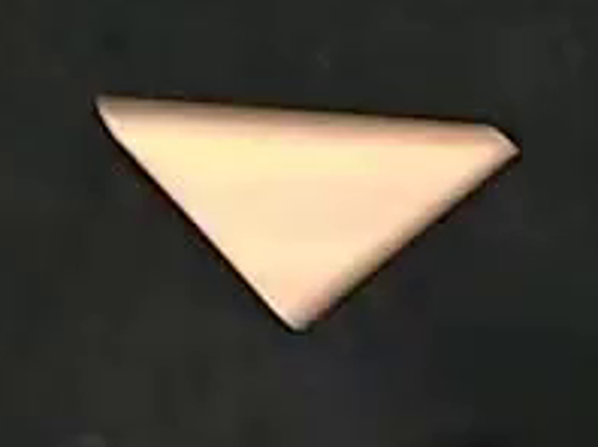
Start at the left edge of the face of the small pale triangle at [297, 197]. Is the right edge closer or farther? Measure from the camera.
Farther
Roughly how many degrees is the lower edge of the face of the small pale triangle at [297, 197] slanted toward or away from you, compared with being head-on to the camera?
Away by 19°
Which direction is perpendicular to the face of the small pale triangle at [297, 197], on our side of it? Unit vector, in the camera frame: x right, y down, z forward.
x=0.17, y=0.33, z=-0.93
